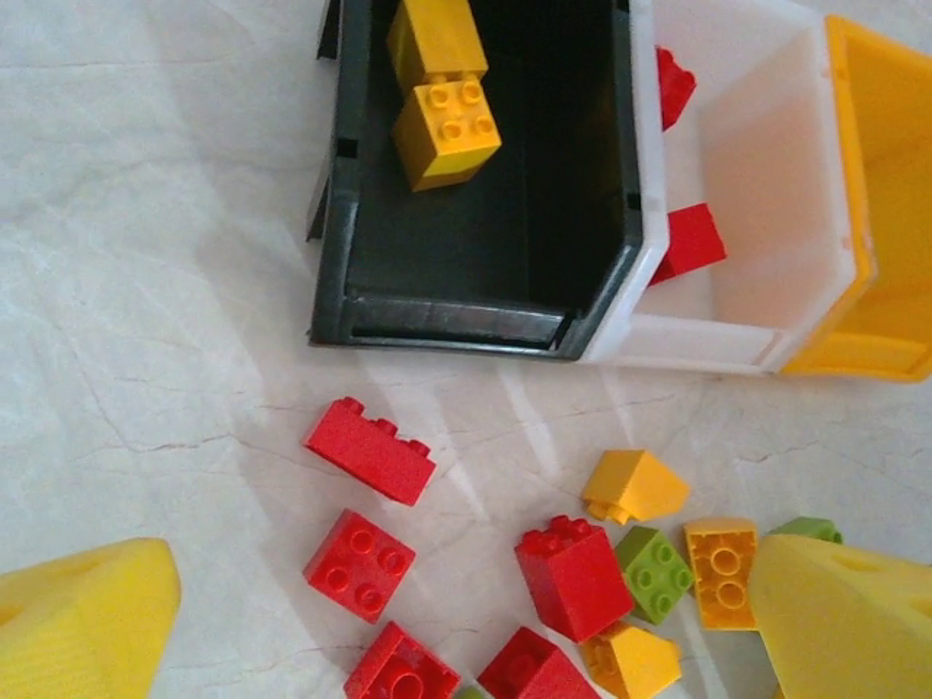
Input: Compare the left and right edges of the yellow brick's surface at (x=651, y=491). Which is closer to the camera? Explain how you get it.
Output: Normal (right, down, forward): [0.35, -0.15, -0.92]
Result: left
